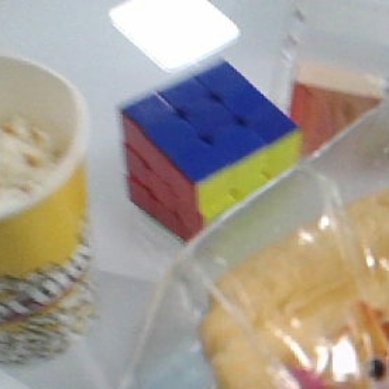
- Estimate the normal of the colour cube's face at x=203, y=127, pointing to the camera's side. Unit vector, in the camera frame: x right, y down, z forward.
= [-0.06, -0.65, -0.75]
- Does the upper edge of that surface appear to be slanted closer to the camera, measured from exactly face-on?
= No
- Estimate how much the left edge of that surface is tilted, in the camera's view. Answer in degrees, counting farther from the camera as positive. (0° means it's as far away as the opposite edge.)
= 4
